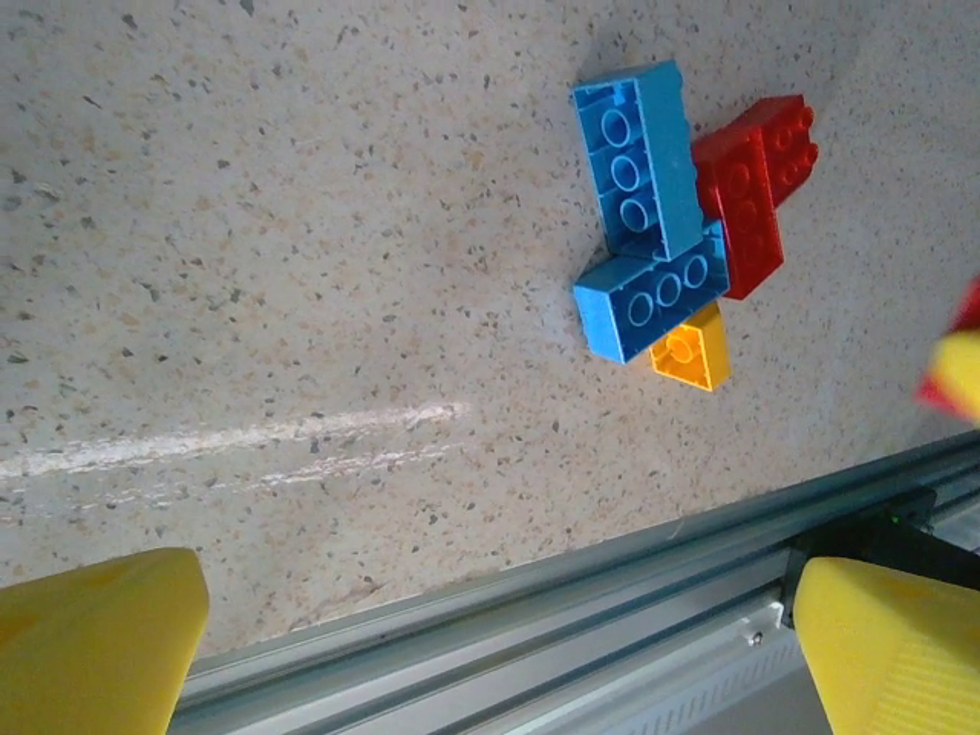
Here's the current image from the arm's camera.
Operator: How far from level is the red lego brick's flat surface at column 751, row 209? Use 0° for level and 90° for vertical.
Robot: 4 degrees.
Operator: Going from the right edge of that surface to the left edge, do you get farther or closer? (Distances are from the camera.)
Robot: Closer.
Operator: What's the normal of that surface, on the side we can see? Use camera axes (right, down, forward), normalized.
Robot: [0.59, 0.20, -0.78]
